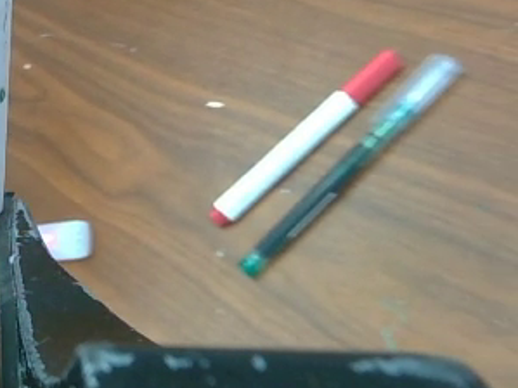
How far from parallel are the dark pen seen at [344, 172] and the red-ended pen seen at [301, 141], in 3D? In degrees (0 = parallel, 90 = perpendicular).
5 degrees.
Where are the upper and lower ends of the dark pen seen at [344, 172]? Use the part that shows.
[453, 58] and [246, 274]
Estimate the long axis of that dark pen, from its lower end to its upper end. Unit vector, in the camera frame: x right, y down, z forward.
(0.66, -0.75, 0.01)
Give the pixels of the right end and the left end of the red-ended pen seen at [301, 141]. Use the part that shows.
[397, 53] and [214, 221]
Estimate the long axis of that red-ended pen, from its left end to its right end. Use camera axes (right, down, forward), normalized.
(0.72, -0.70, -0.02)
